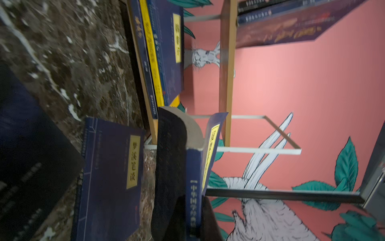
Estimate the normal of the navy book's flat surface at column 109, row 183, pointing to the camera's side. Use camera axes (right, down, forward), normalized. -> x=0.98, y=-0.03, z=-0.17
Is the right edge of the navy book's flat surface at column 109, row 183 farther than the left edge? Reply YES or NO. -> YES
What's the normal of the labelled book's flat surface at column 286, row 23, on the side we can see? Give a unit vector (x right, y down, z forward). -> x=0.11, y=0.98, z=0.14
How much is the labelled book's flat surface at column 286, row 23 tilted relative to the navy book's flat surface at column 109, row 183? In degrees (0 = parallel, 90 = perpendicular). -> 87 deg
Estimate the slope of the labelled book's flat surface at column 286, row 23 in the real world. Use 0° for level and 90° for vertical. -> 85 deg
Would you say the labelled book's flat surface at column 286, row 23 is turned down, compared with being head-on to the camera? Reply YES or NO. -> YES
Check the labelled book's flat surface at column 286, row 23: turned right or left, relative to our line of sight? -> right
